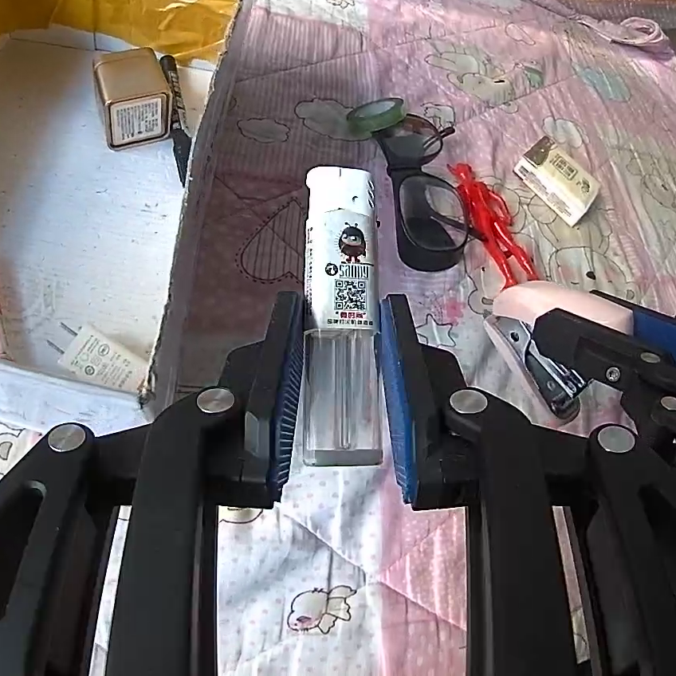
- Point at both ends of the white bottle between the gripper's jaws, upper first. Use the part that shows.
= (339, 166) and (344, 465)
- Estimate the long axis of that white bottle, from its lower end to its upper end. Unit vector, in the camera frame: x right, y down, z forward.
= (-0.01, -0.99, 0.13)
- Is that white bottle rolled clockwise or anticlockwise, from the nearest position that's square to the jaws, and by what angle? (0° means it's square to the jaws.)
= anticlockwise by 1 degree
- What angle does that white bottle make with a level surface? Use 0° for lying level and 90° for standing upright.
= 14 degrees
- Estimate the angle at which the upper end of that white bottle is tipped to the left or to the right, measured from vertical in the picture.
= left by 1 degree
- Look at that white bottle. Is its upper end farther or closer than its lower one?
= farther
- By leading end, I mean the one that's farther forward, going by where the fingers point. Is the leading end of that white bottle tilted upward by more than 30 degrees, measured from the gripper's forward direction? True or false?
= true
